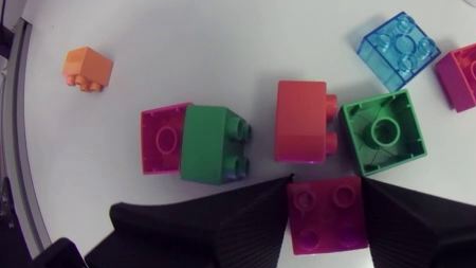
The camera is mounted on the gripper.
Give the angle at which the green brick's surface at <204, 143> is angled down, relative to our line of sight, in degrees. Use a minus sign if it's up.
-6
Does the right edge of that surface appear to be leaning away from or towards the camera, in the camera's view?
towards
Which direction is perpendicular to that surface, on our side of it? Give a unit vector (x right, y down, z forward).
(-0.29, -0.13, -0.95)
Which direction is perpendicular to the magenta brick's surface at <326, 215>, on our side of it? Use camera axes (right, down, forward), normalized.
(-0.36, -0.16, -0.92)
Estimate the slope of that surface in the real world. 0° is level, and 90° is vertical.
5°
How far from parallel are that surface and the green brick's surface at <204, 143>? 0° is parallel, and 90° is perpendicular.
5°
